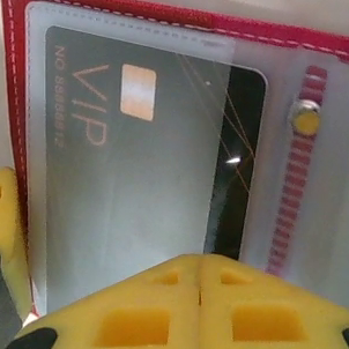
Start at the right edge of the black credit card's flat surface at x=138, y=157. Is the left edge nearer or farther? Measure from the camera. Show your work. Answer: Normal (right, down, forward): (-0.48, 0.37, -0.80)
Result: Farther.
